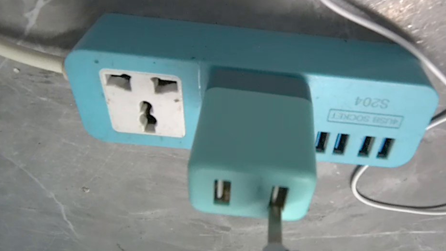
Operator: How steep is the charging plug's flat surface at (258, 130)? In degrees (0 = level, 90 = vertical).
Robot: 83°
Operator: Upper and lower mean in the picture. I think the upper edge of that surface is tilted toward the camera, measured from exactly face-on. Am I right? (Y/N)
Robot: N
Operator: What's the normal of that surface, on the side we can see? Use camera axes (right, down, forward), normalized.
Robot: [0.02, -0.65, -0.76]
